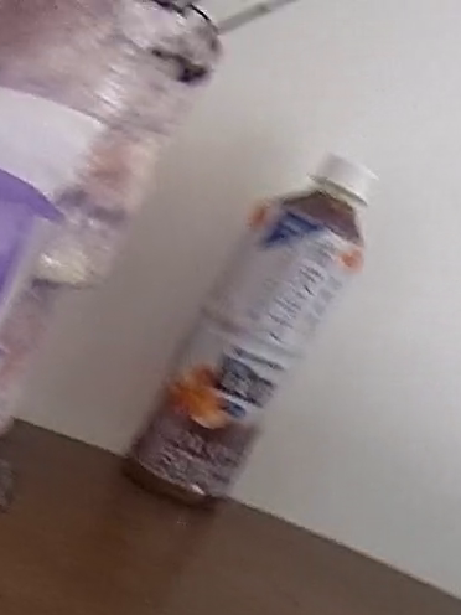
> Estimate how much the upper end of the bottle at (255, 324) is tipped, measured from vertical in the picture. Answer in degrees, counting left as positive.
-28
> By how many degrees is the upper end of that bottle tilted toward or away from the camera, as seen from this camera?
toward the camera by 4 deg
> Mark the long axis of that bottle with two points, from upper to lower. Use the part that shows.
(348, 159) and (171, 497)
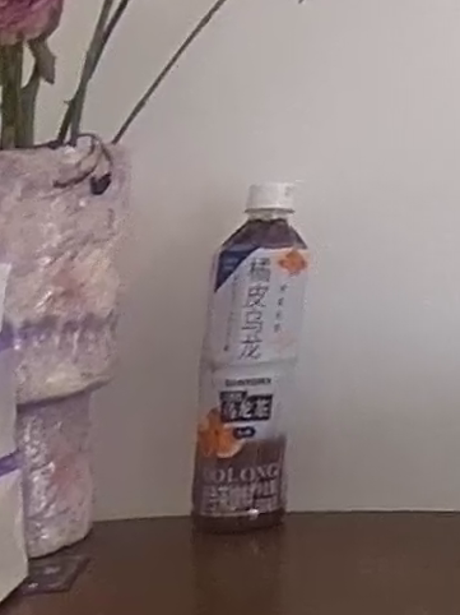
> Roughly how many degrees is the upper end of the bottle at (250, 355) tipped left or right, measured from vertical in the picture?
right by 7 deg
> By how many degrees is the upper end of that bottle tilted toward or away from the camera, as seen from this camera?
toward the camera by 4 deg
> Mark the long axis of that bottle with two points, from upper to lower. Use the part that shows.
(280, 183) and (235, 530)
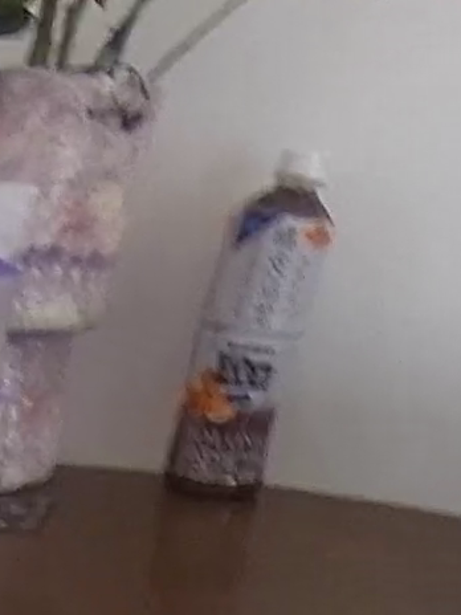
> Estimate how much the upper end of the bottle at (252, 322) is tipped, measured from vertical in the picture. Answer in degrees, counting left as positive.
-17
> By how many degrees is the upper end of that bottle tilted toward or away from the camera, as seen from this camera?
toward the camera by 4 deg
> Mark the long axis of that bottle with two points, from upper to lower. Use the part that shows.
(311, 153) and (207, 496)
